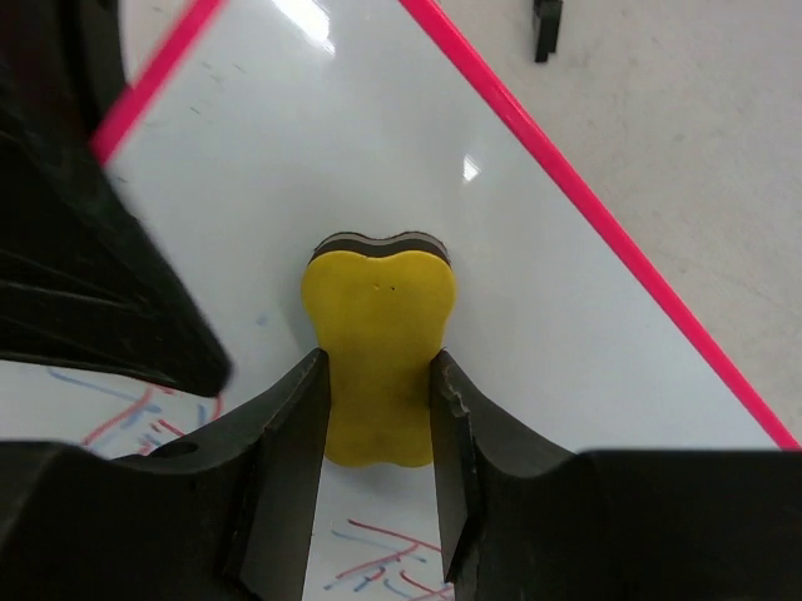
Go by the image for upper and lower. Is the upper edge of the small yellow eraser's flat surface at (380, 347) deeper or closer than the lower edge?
closer

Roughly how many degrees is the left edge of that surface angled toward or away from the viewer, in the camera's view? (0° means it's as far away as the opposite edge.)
3° away

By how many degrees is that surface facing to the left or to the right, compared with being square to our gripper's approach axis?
0°

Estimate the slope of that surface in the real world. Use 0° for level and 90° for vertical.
29°

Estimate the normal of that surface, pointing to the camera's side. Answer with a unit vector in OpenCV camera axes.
x=0.00, y=0.42, z=-0.91

